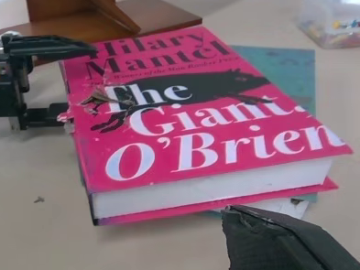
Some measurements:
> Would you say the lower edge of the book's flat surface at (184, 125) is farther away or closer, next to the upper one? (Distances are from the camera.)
Closer
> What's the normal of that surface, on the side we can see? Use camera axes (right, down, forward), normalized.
(0.06, -0.81, -0.58)
